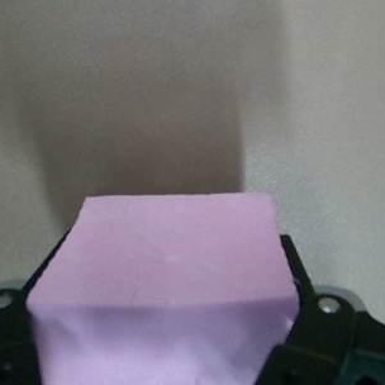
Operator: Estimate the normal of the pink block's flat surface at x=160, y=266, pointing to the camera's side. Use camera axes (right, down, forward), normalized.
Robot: x=-0.02, y=-0.88, z=-0.48
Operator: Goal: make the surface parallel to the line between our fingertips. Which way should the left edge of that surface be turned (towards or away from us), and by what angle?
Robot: turn it away from us by 1°
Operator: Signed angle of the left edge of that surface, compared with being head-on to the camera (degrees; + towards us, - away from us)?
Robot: -5
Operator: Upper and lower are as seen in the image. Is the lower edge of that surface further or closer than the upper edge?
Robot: closer
